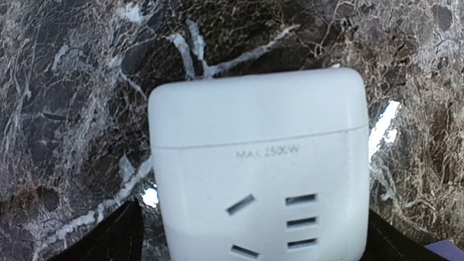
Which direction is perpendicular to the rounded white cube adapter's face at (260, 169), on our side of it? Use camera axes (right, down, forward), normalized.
(-0.05, 0.15, -0.99)
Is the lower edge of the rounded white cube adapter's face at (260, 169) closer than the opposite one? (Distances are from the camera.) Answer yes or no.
no
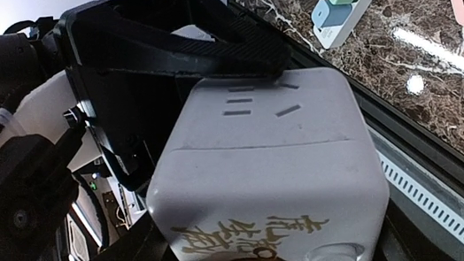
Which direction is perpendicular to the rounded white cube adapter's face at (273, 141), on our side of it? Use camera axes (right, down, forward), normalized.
(-0.13, -0.77, -0.62)
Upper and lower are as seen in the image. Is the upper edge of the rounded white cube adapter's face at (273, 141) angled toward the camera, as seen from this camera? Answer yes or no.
no
